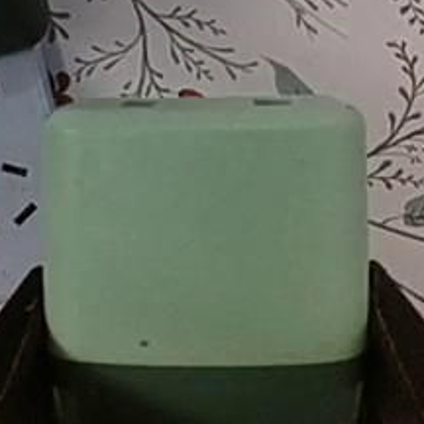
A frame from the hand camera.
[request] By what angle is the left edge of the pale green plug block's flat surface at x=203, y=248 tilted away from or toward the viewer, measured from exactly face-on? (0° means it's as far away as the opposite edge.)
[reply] 3° away.
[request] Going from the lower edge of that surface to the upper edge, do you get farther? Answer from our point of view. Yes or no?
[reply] No.
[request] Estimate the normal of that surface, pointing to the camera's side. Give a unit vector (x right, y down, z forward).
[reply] (-0.03, 0.24, -0.97)
